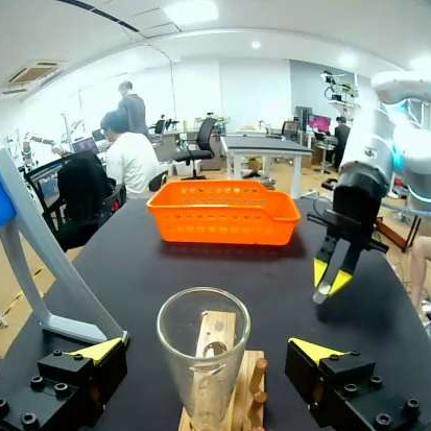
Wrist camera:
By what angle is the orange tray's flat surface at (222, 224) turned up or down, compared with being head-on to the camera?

Down by 38°.

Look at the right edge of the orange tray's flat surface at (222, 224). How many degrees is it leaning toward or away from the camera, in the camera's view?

Toward by 6°.

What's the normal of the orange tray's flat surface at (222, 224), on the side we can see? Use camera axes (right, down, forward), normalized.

x=-0.11, y=0.57, z=-0.81

